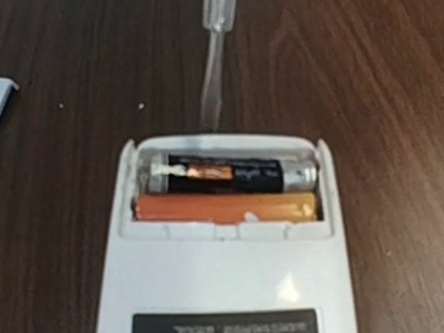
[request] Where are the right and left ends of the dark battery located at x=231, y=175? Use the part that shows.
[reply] x=317, y=177 and x=145, y=172
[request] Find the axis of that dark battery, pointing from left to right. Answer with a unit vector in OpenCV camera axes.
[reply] (1.00, 0.03, -0.02)
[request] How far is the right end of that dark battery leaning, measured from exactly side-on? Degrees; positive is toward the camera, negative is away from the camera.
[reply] 0
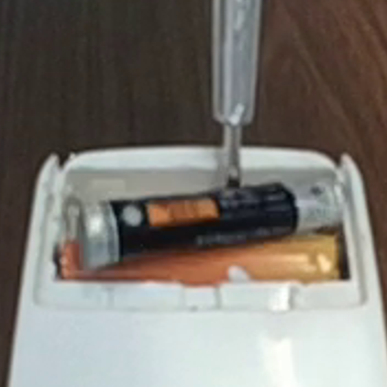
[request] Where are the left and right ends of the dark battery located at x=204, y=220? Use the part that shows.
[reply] x=67, y=235 and x=341, y=203
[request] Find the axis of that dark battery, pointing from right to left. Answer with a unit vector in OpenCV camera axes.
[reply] (-0.98, 0.11, -0.17)
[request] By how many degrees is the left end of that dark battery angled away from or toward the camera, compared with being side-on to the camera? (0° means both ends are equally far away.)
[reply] toward by 11 degrees
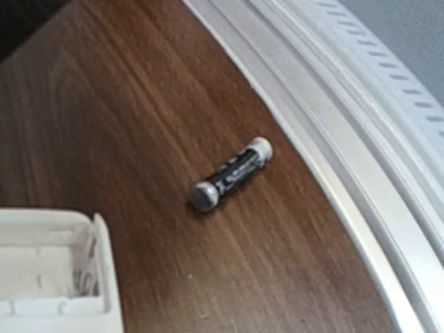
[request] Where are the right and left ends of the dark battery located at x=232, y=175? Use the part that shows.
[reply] x=270, y=144 and x=193, y=205
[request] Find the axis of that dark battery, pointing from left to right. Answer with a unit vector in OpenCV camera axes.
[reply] (0.59, -0.44, 0.68)
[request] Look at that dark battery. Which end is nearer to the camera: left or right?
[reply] left
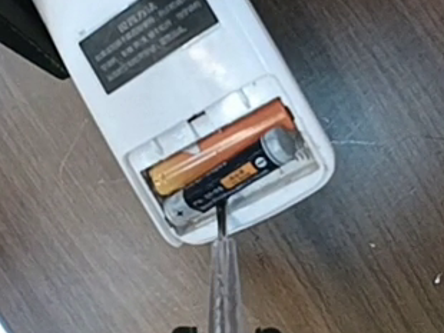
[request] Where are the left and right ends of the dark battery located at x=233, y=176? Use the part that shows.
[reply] x=167, y=216 and x=297, y=135
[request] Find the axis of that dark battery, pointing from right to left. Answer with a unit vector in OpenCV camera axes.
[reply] (-0.80, 0.50, 0.34)
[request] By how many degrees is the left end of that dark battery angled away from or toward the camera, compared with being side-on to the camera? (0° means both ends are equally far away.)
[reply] away by 20 degrees
